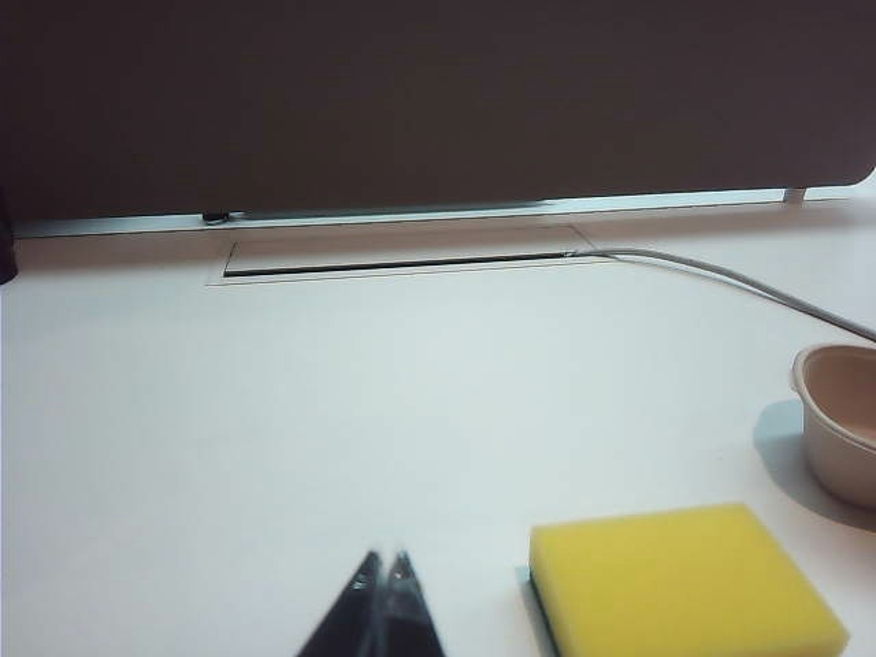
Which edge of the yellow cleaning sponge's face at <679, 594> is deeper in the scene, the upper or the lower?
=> upper
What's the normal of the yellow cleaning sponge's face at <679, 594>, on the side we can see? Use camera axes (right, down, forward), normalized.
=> [0.02, -0.88, -0.48]
